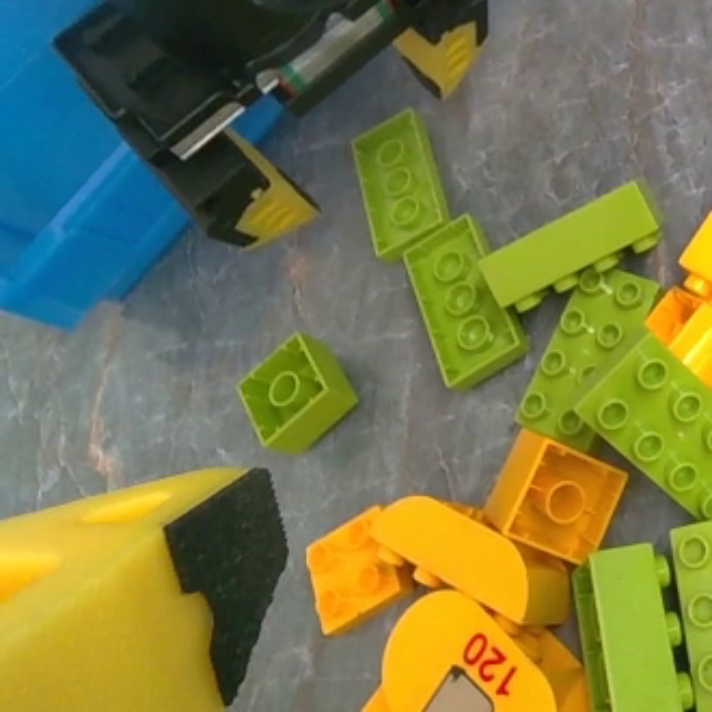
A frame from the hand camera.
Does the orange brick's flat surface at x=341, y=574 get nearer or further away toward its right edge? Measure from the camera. Nearer
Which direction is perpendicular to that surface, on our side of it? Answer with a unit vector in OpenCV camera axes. x=-0.57, y=-0.27, z=-0.78
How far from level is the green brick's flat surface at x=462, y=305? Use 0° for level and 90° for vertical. 0 degrees
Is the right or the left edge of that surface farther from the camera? Left
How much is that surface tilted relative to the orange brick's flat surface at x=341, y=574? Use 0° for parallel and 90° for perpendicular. 2 degrees
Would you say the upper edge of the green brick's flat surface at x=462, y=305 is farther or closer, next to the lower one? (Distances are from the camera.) Farther
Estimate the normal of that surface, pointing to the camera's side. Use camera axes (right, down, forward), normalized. x=-0.59, y=-0.28, z=-0.76
